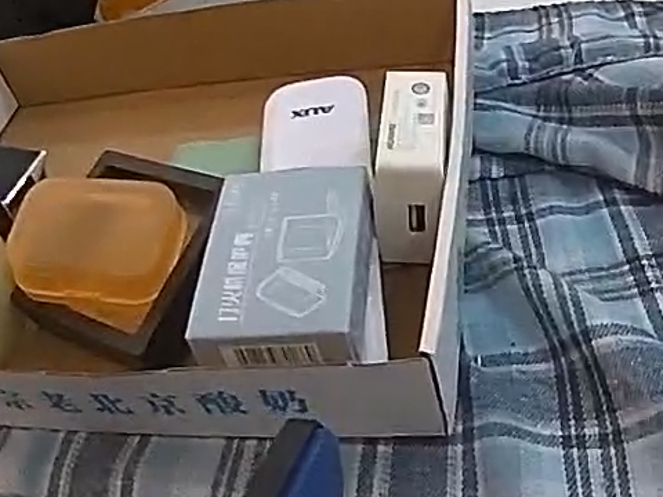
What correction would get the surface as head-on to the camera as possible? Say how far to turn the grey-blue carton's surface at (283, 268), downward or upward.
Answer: turn it downward by 41 degrees
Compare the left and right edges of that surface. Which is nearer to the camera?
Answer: the right edge
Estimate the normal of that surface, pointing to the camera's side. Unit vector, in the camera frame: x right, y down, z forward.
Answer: [-0.21, -0.65, -0.73]
